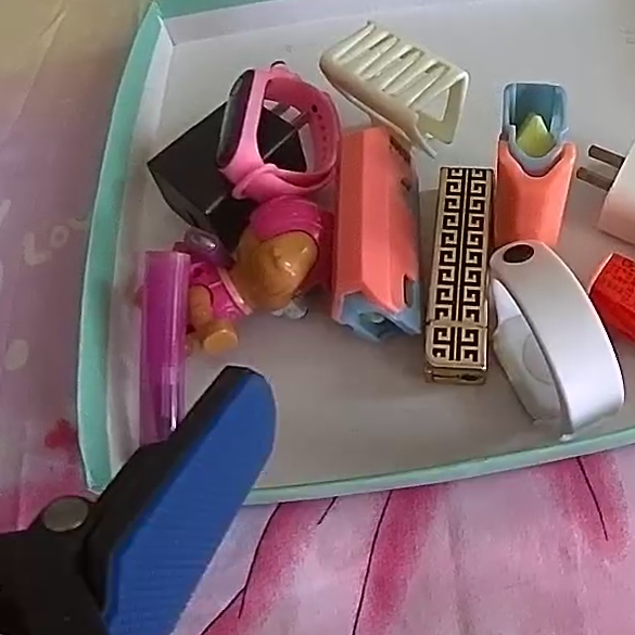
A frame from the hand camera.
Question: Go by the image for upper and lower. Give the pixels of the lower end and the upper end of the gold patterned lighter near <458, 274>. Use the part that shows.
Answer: <452, 383> and <466, 165>

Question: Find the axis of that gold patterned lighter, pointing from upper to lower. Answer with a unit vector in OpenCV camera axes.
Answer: (-0.16, 0.91, -0.38)

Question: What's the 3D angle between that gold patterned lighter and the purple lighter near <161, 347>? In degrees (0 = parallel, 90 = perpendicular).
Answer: 23 degrees

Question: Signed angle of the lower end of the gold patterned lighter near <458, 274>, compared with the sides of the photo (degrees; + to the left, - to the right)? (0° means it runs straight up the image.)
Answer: 3

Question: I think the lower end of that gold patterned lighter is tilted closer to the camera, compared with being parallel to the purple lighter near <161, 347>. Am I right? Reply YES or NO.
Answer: YES

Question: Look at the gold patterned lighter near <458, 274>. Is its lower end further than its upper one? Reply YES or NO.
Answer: NO

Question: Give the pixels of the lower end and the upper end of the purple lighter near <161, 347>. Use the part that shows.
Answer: <160, 446> and <166, 248>

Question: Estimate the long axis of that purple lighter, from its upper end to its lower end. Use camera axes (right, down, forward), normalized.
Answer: (-0.05, 1.00, 0.00)

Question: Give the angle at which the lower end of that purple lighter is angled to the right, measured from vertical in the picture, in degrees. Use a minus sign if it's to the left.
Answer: -2

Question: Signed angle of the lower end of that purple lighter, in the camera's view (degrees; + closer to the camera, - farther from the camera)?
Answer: -4

